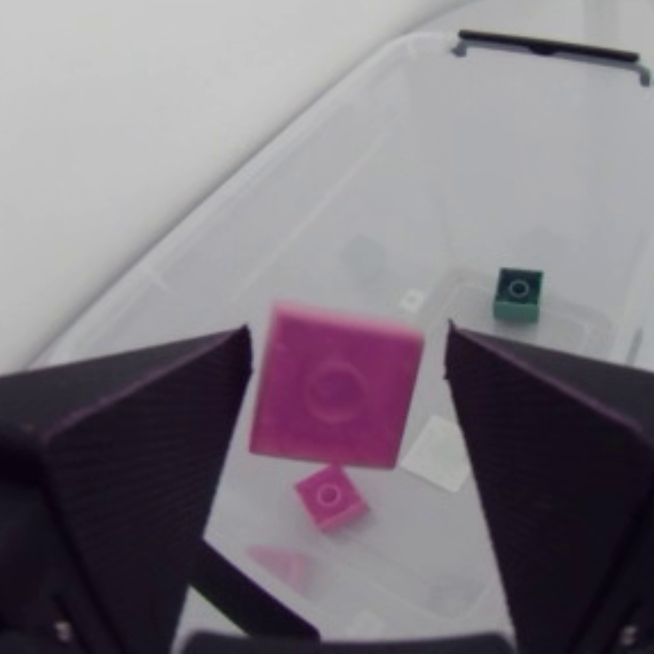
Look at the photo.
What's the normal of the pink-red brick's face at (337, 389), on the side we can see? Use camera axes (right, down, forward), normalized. [0.01, 0.20, -0.98]
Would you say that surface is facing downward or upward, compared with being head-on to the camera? down
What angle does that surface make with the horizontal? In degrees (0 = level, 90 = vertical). 49°
